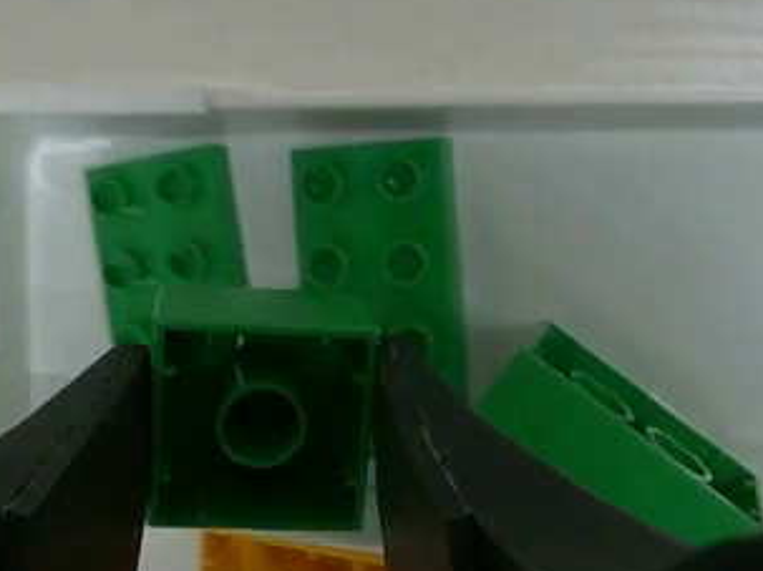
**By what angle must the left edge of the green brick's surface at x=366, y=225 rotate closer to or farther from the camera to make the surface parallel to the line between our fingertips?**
turn it closer to the camera by 20°

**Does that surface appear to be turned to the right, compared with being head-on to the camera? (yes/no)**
no

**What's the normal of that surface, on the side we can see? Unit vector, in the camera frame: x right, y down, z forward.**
(-0.26, 0.05, -0.96)

